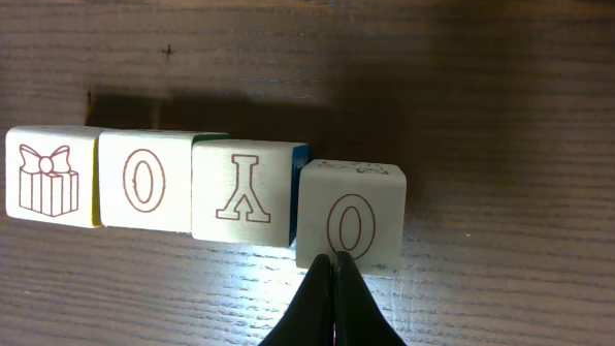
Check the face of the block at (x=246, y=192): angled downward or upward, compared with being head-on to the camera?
Down.
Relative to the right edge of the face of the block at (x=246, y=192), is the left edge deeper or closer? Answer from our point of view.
Deeper.
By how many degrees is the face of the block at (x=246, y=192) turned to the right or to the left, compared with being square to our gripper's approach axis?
5° left.
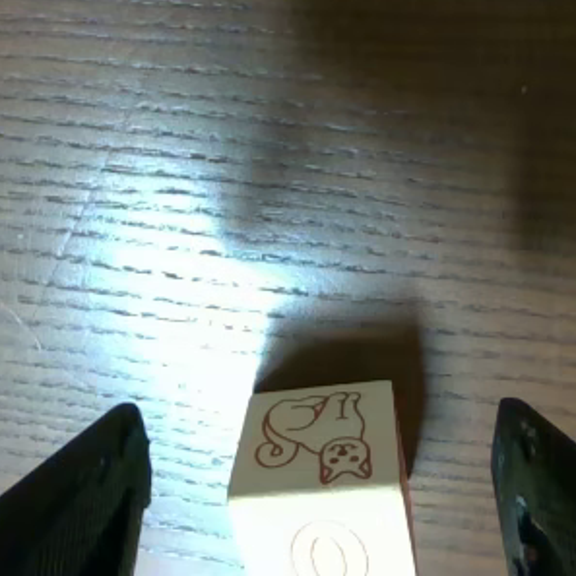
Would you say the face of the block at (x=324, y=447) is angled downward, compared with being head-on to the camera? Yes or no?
No.
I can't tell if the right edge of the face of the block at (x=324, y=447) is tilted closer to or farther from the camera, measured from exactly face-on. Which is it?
Closer.
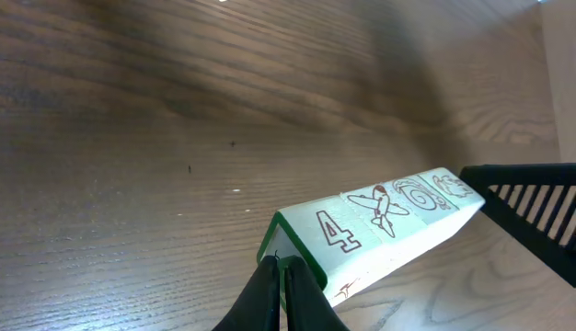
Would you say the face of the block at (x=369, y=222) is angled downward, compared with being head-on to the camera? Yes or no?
No.
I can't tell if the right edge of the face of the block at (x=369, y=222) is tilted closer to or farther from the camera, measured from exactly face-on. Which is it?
Farther.
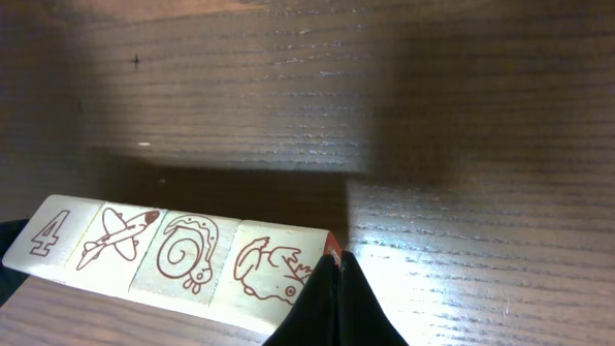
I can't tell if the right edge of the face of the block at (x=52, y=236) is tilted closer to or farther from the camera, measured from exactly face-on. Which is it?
Closer.
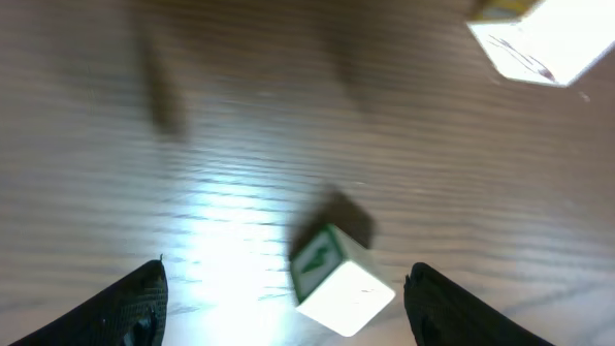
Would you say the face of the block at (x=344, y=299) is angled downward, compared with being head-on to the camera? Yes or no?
Yes.
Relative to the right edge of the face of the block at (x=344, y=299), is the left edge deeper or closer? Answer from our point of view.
Closer.
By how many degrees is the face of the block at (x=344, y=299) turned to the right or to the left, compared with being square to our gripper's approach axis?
7° right.
